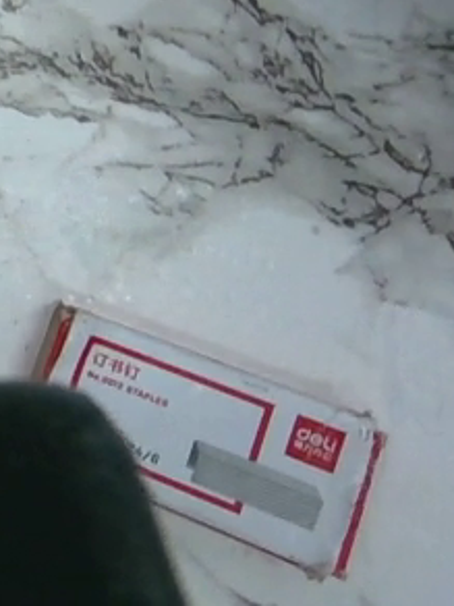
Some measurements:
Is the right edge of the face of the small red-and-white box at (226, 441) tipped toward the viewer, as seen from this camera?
No
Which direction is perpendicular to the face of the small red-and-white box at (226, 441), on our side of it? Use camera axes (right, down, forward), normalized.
x=0.39, y=0.02, z=-0.92
